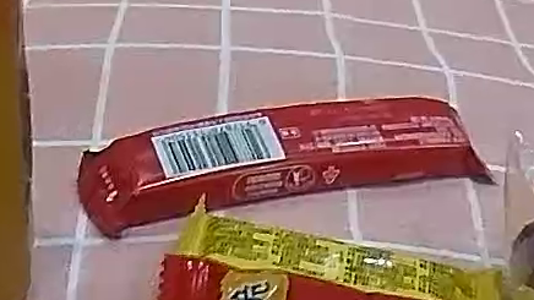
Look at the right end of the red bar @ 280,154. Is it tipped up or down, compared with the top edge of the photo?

Up.

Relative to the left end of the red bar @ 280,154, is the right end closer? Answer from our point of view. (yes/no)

No.

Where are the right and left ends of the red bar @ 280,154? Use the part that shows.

486,132 and 77,193

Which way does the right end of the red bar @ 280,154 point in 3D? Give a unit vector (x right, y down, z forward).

(0.93, -0.13, 0.36)

